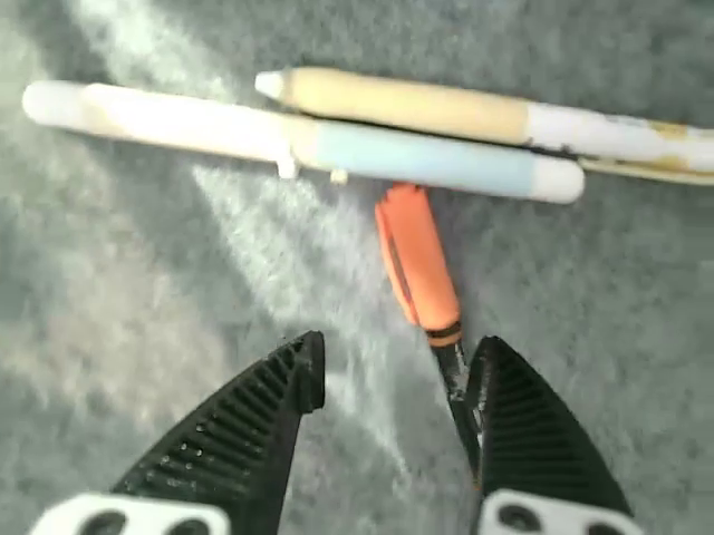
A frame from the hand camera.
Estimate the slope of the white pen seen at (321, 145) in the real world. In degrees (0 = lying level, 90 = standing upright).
1 deg

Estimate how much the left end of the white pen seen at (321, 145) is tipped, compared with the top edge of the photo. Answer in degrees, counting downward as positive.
-8

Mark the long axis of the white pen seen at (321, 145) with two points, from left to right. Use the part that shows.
(22, 101) and (584, 184)

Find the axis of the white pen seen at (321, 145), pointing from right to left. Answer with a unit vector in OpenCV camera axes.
[-0.99, -0.14, -0.02]

